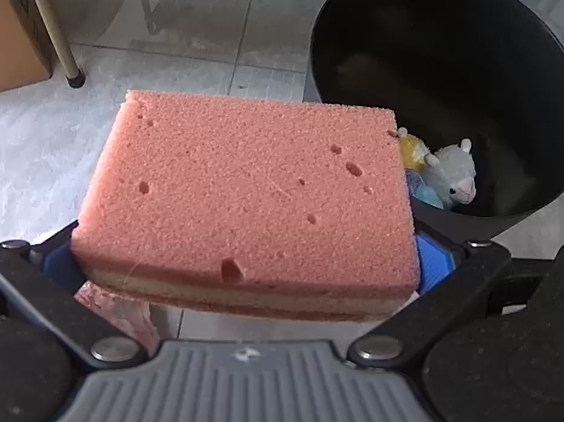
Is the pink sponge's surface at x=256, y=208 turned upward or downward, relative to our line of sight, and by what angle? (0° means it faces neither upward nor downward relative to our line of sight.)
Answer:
33° upward
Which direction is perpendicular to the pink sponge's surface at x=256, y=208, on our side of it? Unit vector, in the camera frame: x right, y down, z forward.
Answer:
(0.09, -0.54, -0.84)
